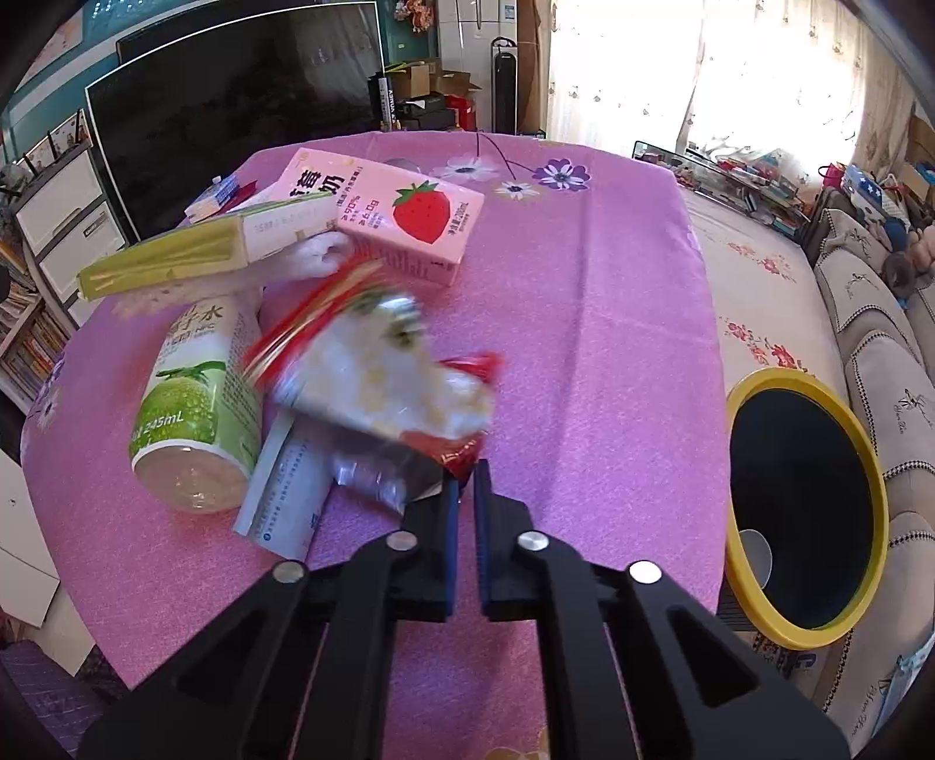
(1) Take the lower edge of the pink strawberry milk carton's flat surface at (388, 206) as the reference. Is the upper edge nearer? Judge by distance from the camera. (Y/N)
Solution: N
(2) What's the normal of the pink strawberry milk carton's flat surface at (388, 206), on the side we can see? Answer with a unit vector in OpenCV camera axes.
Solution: x=0.16, y=-0.10, z=-0.98
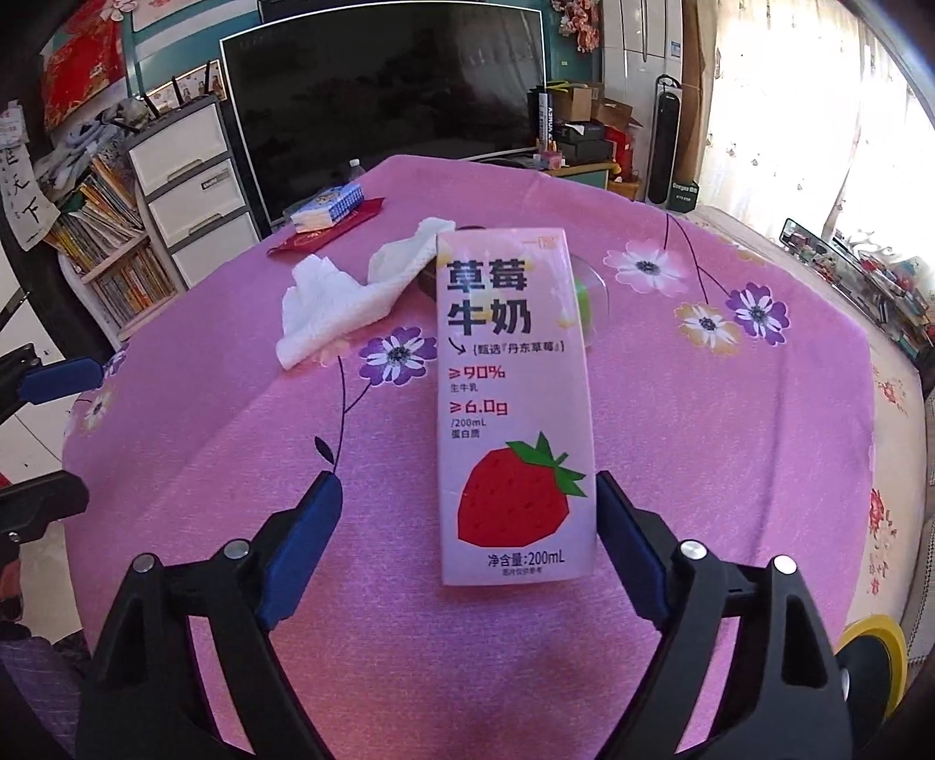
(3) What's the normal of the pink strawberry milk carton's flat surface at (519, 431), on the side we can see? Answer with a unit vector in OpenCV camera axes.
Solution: x=-0.09, y=-0.24, z=-0.97
